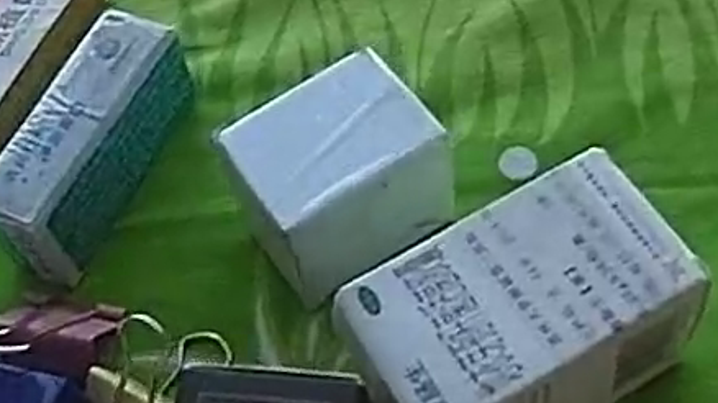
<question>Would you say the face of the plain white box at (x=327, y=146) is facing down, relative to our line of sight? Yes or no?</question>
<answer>No</answer>
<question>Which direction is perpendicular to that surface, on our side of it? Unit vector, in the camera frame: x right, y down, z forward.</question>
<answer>(-0.14, -0.53, -0.84)</answer>
